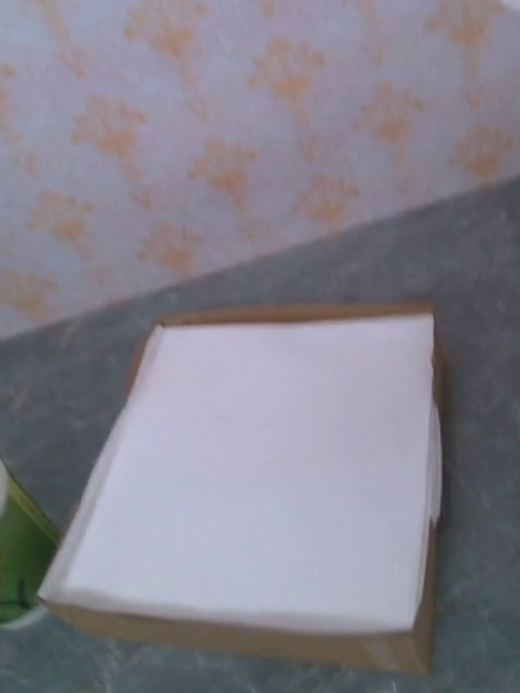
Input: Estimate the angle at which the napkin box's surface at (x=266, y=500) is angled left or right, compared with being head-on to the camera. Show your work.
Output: Normal (right, down, forward): x=-0.29, y=-0.64, z=-0.71
Result: Left by 19 degrees.
